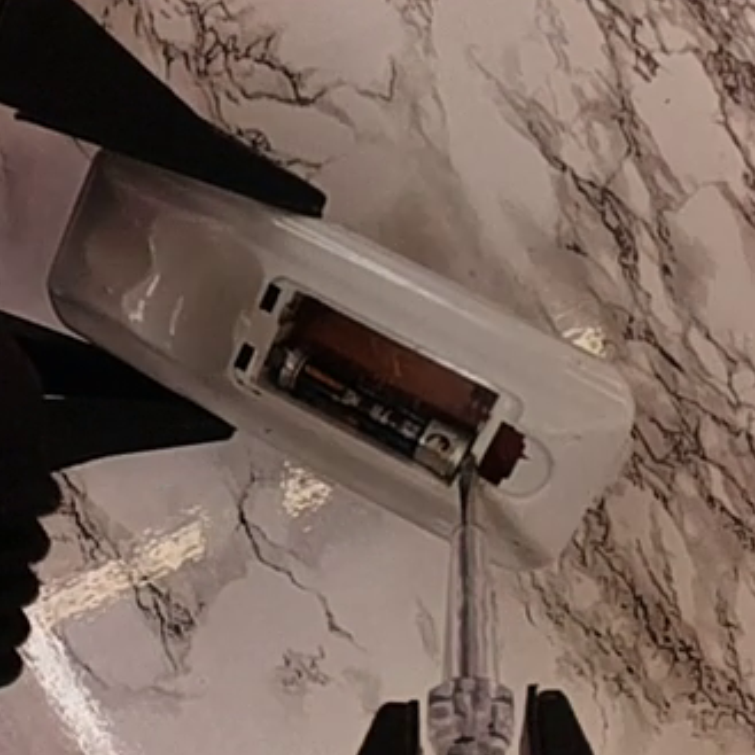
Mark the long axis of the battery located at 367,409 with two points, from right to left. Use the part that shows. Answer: 464,459 and 271,357
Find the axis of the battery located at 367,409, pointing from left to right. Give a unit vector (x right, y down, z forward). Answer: (0.87, 0.45, -0.19)
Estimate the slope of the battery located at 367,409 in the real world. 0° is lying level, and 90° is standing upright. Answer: 16 degrees.
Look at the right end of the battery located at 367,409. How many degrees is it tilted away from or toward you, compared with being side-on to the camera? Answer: 11 degrees toward.
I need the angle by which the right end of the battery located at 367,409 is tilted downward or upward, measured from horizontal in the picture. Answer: 28 degrees down.
